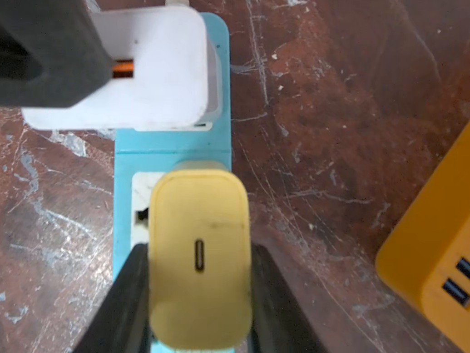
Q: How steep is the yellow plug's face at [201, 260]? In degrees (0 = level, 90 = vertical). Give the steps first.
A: Normal (right, down, forward): [0.08, 0.10, -0.99]
Up: [0.11, 0.16, -0.98]
Result: 4 degrees.
